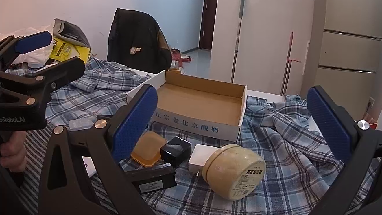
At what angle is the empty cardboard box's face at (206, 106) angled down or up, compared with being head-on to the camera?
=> 57° up.
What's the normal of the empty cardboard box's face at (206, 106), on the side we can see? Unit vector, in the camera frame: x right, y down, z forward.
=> [0.04, -0.83, -0.55]
